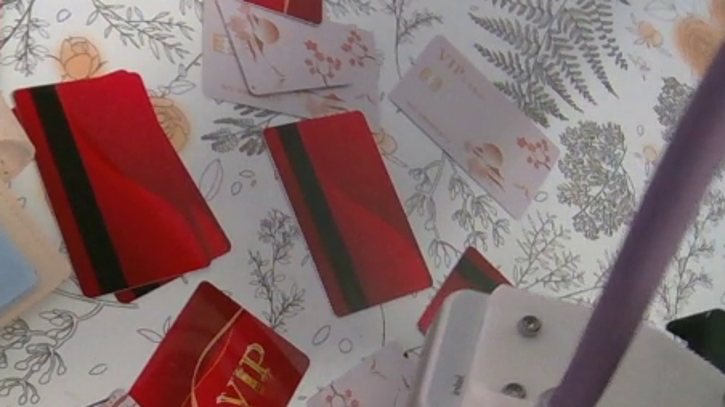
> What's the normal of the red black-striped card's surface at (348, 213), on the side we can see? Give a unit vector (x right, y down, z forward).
[0.55, -0.40, -0.73]
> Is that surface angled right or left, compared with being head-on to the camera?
right
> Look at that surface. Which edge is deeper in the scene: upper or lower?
the upper edge
